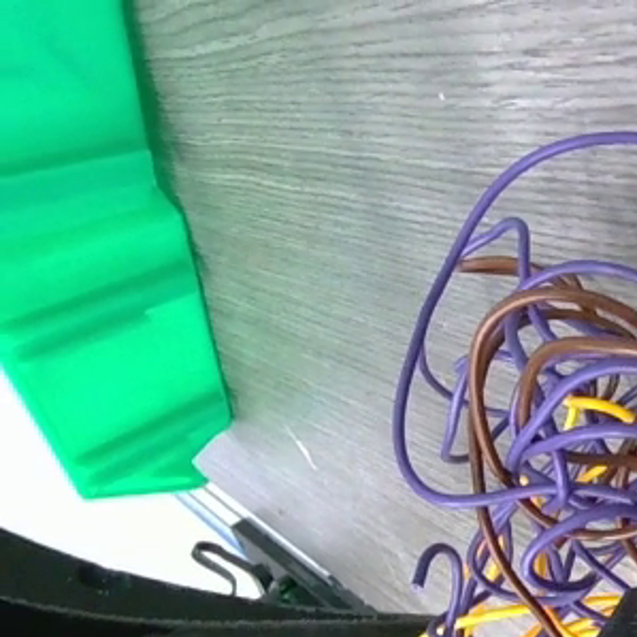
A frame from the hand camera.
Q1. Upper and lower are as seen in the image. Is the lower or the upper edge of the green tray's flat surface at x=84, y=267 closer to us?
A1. the upper edge

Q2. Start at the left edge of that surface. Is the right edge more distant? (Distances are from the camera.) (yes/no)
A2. yes

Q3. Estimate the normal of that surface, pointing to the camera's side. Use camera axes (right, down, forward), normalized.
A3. [0.62, 0.57, -0.53]

